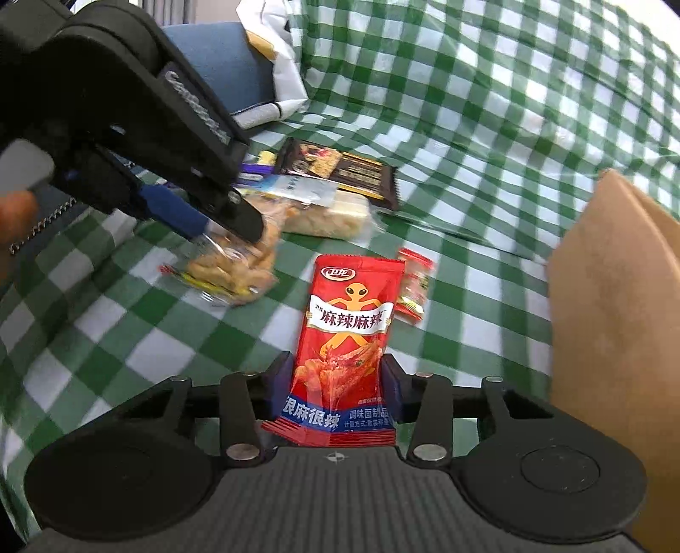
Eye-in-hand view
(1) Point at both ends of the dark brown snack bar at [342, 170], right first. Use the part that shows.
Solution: [404, 195] and [280, 148]
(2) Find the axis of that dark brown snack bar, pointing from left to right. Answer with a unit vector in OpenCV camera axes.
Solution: [0.93, 0.32, 0.17]
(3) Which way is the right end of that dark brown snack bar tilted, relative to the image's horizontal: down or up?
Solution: Down.
